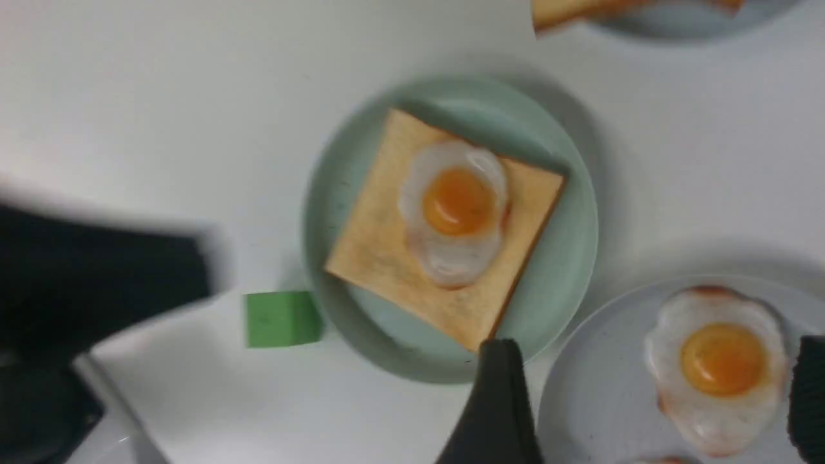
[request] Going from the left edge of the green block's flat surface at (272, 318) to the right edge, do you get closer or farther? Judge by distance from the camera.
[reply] closer
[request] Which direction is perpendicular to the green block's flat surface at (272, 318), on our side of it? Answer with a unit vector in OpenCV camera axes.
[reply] (-0.32, -0.06, -0.95)
